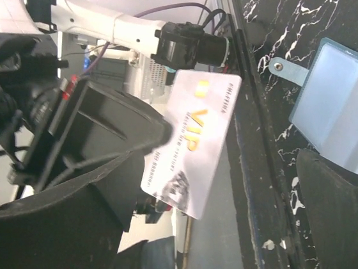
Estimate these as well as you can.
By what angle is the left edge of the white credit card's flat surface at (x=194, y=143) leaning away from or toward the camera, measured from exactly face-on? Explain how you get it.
Normal (right, down, forward): (-0.67, -0.19, -0.72)
Result: 39° away

